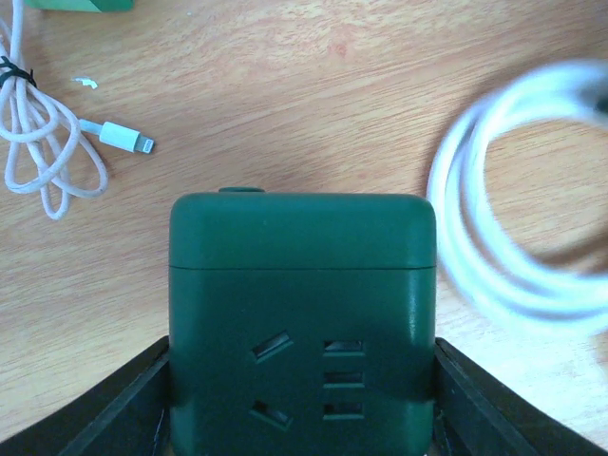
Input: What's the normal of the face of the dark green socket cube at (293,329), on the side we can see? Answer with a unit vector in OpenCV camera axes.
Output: (0.04, -0.01, -1.00)
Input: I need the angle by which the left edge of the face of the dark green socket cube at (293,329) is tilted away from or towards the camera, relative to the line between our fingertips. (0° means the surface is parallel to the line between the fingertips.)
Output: towards by 3°
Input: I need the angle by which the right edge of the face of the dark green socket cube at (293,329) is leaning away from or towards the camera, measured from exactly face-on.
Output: away by 1°
